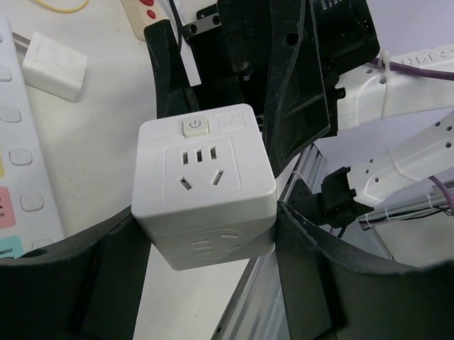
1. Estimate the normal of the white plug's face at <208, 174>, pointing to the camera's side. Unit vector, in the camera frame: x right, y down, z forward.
x=-0.12, y=-0.61, z=-0.79
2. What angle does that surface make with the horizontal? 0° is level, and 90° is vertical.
51°
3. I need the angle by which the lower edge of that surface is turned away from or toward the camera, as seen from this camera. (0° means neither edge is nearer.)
toward the camera by 37°
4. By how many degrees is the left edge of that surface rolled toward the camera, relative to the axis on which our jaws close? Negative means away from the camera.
-7
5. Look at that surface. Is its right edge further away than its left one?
no
